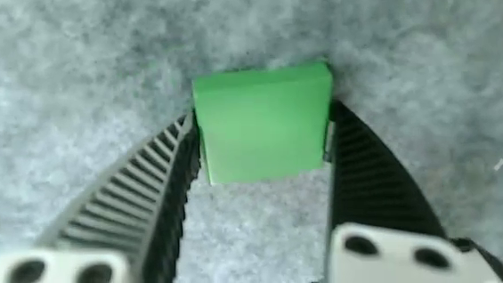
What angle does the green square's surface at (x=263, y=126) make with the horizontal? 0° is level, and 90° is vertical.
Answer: 2°
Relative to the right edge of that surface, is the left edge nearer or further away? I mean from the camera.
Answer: nearer
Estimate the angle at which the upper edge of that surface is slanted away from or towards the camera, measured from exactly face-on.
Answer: towards by 40°
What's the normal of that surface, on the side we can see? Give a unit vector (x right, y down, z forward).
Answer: [0.12, 0.66, -0.74]
